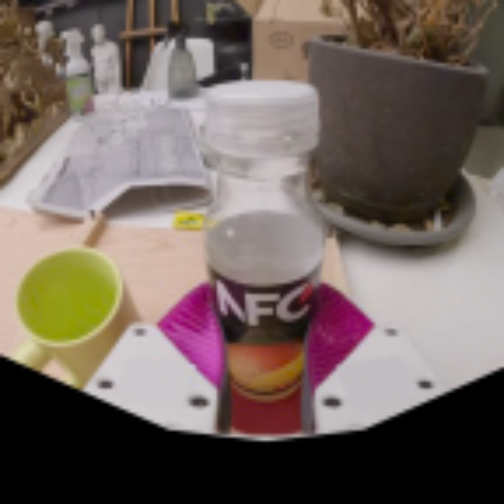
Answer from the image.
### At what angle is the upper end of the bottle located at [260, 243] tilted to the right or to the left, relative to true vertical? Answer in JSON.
{"direction": "left", "degrees": 2}

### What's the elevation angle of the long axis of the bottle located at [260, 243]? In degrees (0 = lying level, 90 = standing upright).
76°

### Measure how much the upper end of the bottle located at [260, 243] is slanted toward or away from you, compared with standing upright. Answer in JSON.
{"direction": "away", "degrees": 13}

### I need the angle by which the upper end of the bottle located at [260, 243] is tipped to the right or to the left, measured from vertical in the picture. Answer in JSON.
{"direction": "left", "degrees": 2}

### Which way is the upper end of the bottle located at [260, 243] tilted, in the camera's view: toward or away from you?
toward

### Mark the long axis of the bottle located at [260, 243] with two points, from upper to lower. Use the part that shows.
[257, 82] and [266, 401]

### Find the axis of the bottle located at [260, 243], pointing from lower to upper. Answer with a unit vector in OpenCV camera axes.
[-0.04, -0.84, -0.54]

